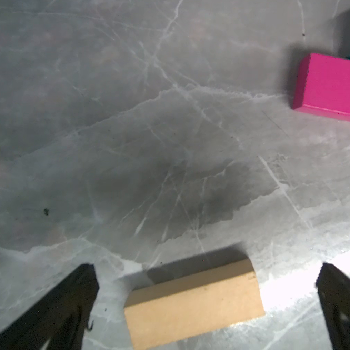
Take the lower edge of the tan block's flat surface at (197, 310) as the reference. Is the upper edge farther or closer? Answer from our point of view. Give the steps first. Normal (right, down, forward): x=-0.16, y=0.18, z=-0.97
Result: Closer.
